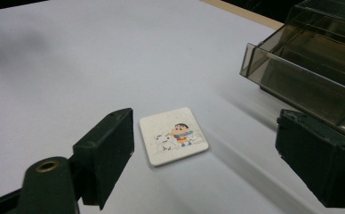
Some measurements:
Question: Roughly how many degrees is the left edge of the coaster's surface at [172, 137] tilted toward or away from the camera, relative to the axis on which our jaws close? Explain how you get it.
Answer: Normal (right, down, forward): (-0.01, -0.70, -0.71)
Line between the fingertips: (1.00, 0.01, -0.07)
Result: 2° toward the camera

